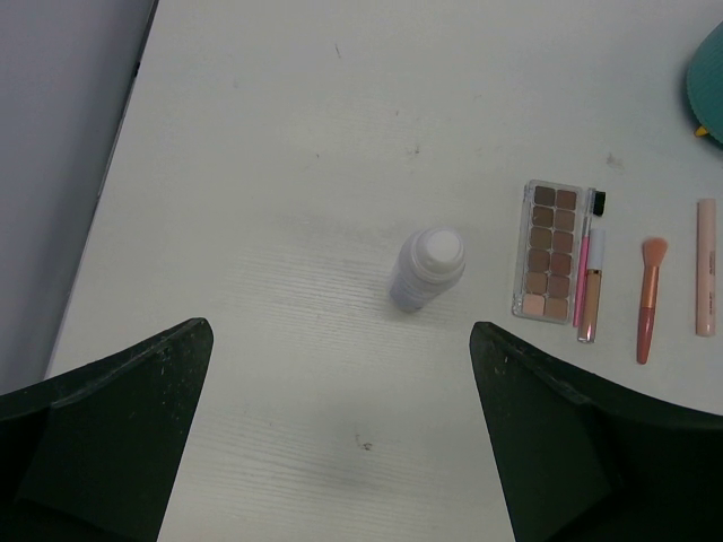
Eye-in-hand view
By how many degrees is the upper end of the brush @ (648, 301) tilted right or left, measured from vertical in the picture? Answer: Right by 6 degrees
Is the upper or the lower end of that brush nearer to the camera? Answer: Lower
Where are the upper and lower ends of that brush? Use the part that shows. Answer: (655, 238) and (642, 364)
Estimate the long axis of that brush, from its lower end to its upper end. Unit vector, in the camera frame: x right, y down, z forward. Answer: [0.22, -0.95, 0.20]
